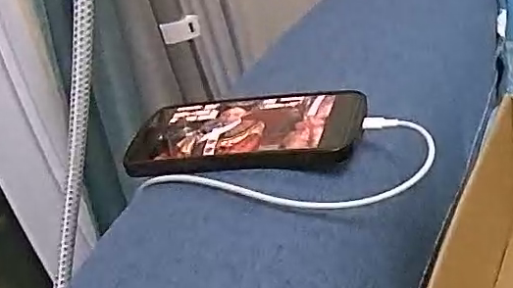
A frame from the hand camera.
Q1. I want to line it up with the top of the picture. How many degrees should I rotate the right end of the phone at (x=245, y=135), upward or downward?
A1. turn it down by 4 degrees

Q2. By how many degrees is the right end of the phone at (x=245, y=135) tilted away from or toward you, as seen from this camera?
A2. toward by 21 degrees

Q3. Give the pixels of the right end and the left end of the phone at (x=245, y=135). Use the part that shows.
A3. (x=368, y=129) and (x=123, y=145)

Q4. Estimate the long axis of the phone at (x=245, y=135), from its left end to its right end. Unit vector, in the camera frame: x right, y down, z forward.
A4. x=0.94, y=-0.04, z=-0.33

